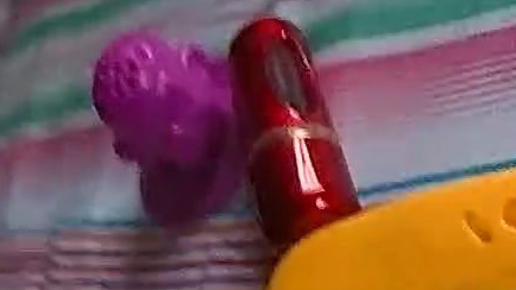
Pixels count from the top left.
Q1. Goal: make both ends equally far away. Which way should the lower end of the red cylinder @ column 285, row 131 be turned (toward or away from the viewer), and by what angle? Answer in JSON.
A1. {"turn": "away", "degrees": 42}

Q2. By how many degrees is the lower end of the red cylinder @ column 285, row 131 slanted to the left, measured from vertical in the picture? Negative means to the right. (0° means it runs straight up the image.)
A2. -14

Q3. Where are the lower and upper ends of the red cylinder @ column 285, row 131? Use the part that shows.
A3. column 316, row 244 and column 261, row 17

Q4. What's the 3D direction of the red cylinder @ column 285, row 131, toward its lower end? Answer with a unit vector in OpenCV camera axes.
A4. (0.17, 0.75, -0.64)

